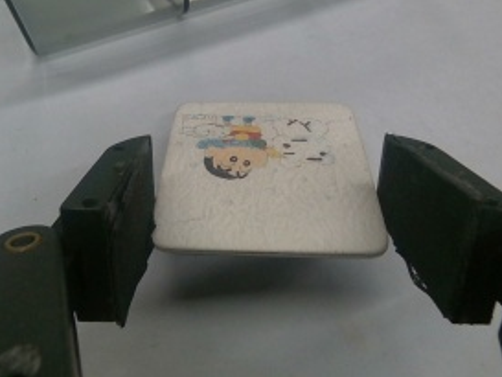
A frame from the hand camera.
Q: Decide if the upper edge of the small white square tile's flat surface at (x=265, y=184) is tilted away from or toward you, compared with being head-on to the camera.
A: away from me
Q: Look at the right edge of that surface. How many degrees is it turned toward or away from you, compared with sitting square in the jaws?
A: 0 degrees
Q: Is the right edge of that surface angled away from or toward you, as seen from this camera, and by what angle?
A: away from me by 6 degrees
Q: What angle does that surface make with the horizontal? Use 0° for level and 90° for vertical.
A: 10 degrees
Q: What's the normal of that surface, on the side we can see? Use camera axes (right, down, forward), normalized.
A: x=0.05, y=-0.62, z=-0.78
